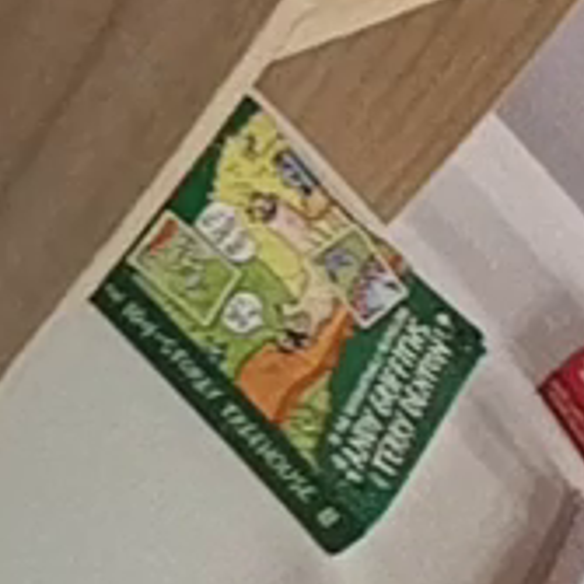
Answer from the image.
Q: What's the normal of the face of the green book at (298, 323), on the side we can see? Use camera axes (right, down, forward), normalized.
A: x=0.56, y=-0.56, z=-0.61
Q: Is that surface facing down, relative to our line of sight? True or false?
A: false
